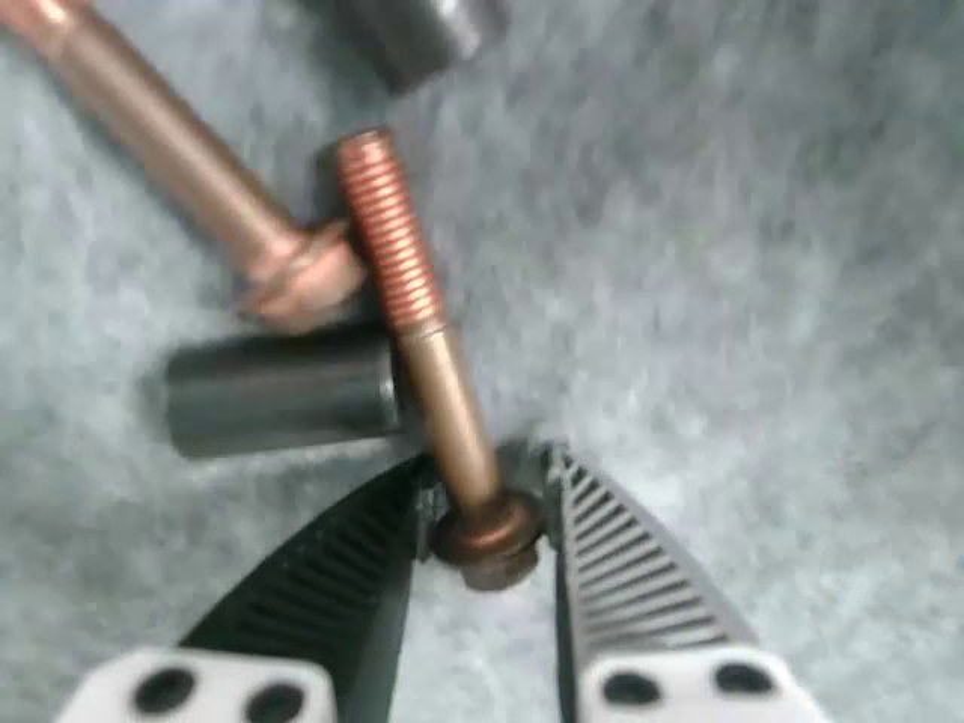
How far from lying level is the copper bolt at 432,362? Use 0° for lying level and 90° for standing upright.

6°

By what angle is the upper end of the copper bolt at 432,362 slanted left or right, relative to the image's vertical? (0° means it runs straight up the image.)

left by 18°

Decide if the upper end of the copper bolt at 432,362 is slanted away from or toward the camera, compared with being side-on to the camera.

toward

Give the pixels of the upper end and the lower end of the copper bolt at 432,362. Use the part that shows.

359,133 and 504,586

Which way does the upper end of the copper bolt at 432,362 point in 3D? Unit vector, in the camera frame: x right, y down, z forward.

(-0.26, -0.89, -0.39)

